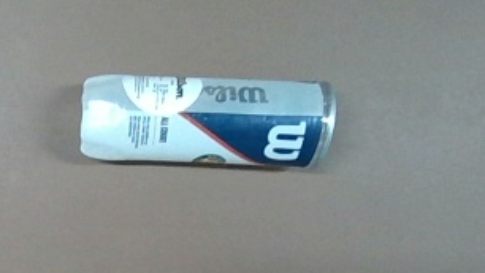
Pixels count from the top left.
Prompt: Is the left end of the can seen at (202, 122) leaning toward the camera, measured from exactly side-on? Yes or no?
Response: Yes

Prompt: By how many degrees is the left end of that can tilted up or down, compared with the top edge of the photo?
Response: Up by 2 degrees

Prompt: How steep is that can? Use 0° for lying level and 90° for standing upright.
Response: 0 degrees

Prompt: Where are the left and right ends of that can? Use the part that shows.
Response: (81, 118) and (333, 127)

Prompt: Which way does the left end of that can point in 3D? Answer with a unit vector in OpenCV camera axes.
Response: [-0.97, -0.07, -0.22]

